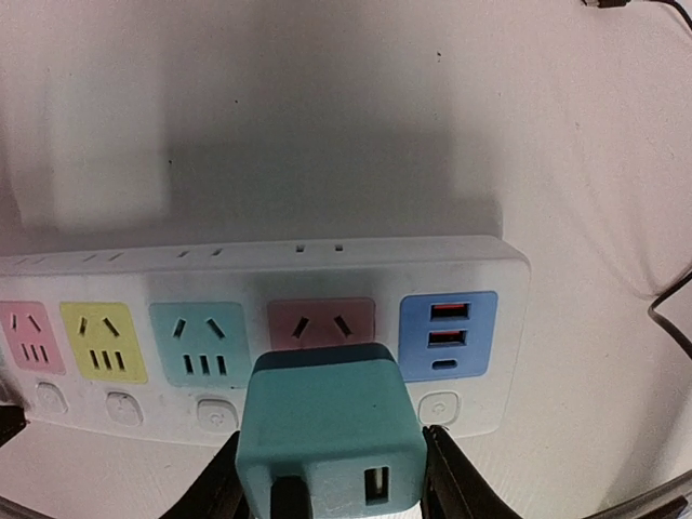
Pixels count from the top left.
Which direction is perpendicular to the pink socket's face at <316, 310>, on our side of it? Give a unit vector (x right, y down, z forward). x=0.02, y=0.24, z=-0.97
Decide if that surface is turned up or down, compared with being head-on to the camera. Down
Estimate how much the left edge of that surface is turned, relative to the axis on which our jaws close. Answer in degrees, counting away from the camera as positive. 0
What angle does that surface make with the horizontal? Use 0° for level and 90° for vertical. 3 deg
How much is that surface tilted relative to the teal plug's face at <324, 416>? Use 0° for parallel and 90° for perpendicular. 83 deg
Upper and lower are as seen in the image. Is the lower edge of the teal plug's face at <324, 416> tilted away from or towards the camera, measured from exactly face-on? Towards
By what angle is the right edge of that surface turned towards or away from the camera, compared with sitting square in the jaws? Towards by 1 deg
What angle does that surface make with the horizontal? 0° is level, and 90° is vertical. 86 deg
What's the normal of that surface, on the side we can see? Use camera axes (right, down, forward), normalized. x=-0.03, y=-0.94, z=-0.35
